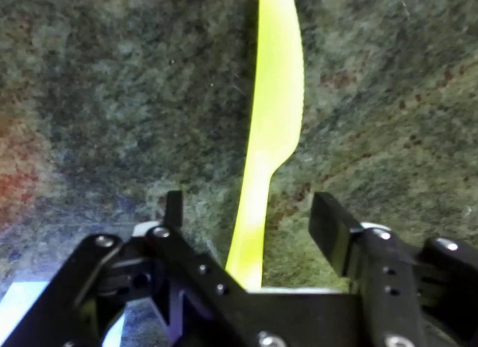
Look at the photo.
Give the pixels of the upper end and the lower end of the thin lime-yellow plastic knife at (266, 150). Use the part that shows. (293, 0) and (240, 287)
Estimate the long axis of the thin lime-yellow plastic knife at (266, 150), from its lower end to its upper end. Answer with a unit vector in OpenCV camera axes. [0.14, -0.93, -0.35]
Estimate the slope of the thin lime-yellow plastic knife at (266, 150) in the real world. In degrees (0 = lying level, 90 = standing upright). 0°.
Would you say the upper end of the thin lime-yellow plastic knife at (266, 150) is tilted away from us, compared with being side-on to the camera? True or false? False.
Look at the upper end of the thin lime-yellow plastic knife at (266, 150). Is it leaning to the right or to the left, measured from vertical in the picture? Right.
